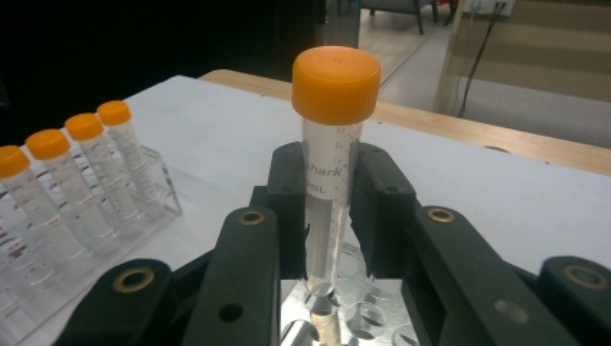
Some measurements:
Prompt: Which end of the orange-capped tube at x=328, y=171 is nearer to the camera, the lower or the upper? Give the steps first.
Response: Ends: upper x=338, y=46; lower x=319, y=296
Axis, lower to upper (right, down, forward): (0.00, -0.71, -0.71)
Result: upper

